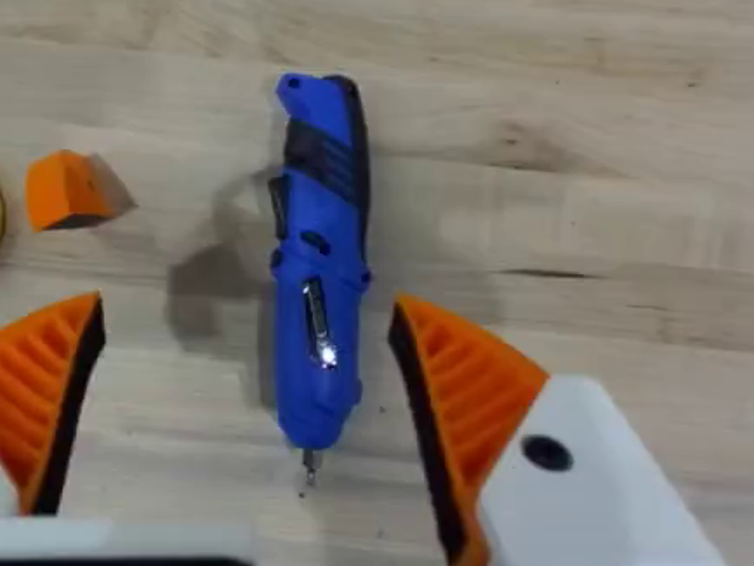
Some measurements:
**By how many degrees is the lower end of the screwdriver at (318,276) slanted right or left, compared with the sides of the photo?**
Left by 3°.

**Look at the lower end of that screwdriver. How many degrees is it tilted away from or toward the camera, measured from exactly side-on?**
Away from the camera by 4°.

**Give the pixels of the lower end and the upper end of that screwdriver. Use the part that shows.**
(307,480) and (329,73)

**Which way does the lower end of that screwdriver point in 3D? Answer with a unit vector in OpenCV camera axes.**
(-0.06, 1.00, 0.06)

